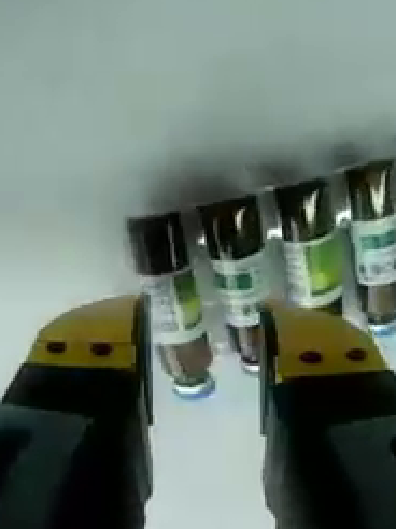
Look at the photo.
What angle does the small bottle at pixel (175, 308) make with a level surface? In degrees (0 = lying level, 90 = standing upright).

2 degrees

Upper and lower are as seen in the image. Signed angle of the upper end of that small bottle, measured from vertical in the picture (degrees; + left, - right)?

12

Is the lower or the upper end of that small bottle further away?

the lower end

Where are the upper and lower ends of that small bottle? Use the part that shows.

(156, 217) and (196, 398)

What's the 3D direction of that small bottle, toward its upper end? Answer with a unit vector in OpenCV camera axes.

(-0.15, -0.89, -0.43)

